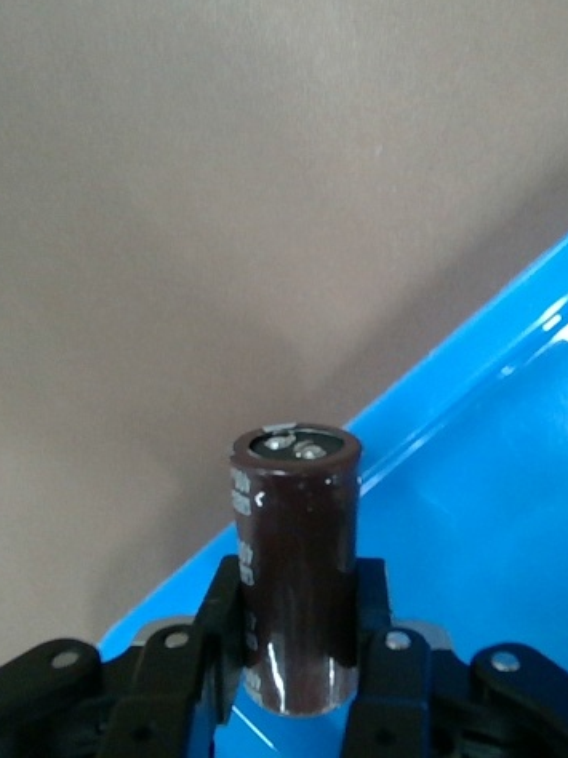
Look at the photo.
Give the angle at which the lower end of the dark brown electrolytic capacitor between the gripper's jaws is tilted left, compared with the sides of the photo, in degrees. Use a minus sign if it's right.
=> -3
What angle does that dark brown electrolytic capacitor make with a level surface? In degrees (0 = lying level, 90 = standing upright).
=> 2°.
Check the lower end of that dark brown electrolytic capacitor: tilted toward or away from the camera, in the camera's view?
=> Away.
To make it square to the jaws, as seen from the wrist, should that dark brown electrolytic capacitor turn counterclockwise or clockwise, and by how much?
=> 0°.
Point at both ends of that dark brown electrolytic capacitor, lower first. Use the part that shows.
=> (302,717) and (289,424)
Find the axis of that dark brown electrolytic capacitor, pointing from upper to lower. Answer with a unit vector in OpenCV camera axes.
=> (0.04, 0.98, 0.21)
